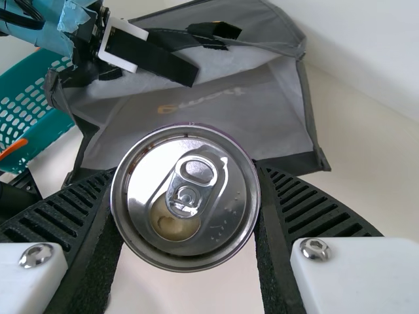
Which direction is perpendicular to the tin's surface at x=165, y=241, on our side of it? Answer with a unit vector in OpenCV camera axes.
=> [0.01, -0.03, -1.00]
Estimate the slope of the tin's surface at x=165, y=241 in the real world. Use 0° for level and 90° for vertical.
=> 28 degrees
